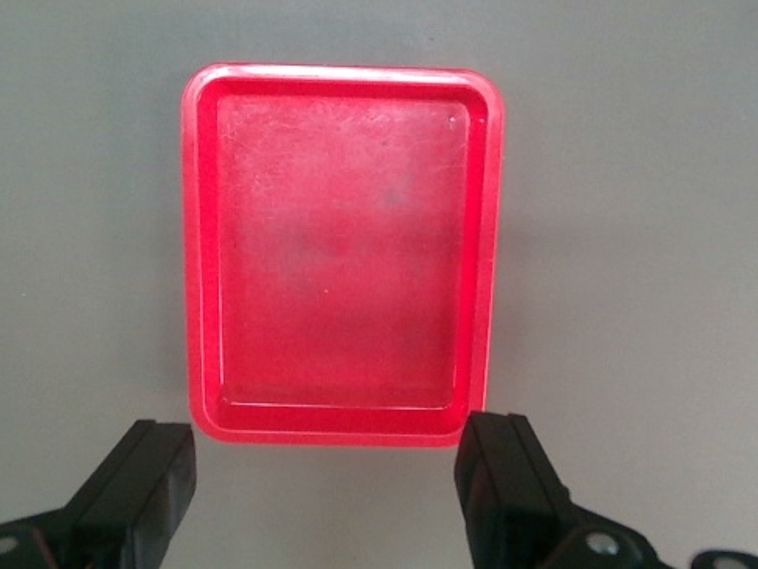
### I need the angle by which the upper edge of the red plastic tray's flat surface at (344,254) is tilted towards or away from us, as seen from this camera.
Towards us by 12 degrees

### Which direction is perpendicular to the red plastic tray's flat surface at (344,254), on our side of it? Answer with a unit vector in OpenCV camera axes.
[0.02, 0.26, -0.97]

